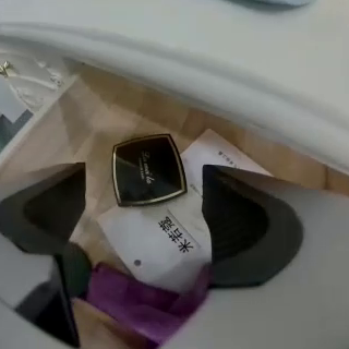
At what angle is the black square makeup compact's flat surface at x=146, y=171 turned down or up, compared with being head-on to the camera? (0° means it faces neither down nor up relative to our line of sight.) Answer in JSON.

{"direction": "up", "degrees": 7}

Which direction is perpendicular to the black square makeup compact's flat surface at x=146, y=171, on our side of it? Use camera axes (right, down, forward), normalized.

x=0.08, y=-0.11, z=-0.99

